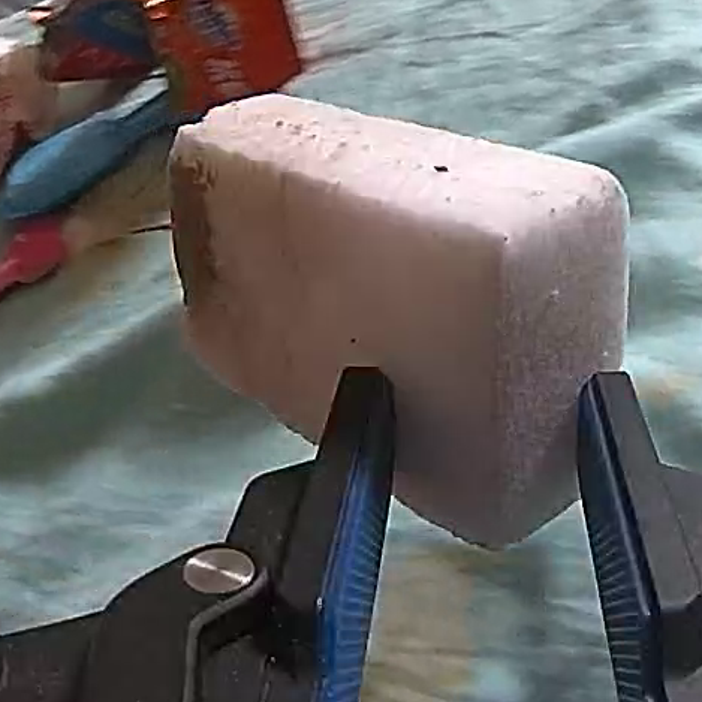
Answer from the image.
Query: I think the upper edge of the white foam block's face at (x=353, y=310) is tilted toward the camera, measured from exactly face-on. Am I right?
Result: Yes.
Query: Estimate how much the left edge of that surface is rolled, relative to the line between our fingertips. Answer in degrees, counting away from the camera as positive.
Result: 41
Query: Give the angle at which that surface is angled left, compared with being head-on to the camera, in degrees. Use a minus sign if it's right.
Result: 51
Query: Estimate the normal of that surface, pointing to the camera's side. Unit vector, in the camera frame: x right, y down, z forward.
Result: [-0.75, 0.30, -0.59]
